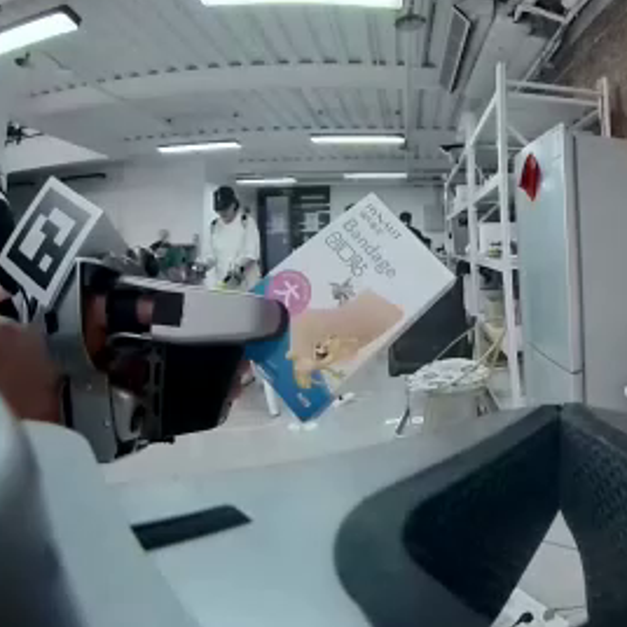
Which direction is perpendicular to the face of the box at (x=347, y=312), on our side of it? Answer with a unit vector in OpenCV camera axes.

[-0.27, -0.17, -0.95]

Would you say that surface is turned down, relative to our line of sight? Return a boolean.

false

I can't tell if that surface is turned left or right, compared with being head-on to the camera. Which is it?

left

